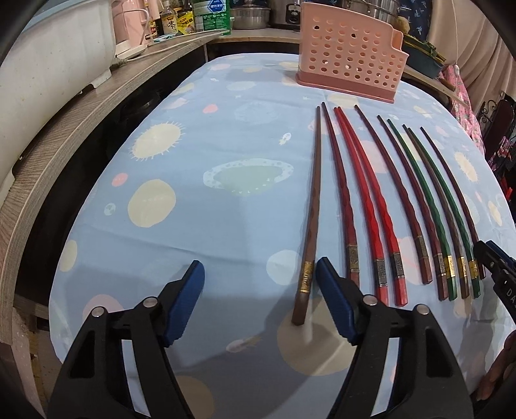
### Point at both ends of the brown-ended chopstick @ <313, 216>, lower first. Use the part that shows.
<297, 325> and <317, 106>

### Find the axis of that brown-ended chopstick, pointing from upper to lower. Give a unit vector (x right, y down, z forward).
(-0.23, 0.83, -0.51)

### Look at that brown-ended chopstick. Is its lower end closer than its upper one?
Yep

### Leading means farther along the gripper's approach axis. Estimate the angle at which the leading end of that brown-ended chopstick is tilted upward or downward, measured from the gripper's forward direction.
43° upward

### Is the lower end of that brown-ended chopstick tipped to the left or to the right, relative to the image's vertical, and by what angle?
5° to the left

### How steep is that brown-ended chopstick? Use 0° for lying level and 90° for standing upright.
0°

